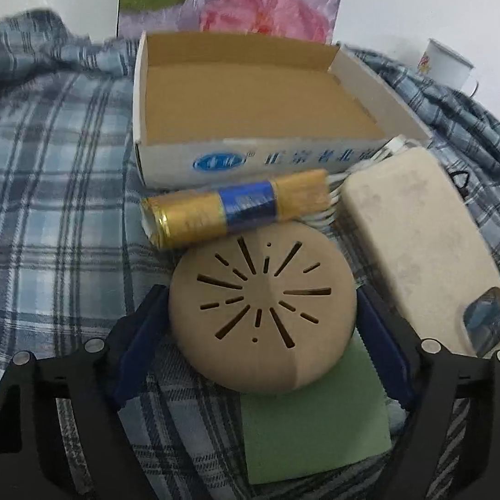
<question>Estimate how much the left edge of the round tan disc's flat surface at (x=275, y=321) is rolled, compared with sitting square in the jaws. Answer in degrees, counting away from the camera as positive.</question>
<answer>2</answer>
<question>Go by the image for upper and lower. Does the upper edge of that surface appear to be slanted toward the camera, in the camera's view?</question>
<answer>No</answer>
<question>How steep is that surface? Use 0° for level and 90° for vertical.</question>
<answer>12°</answer>
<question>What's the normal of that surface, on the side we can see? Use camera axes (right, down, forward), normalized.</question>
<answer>[-0.05, -0.53, -0.85]</answer>
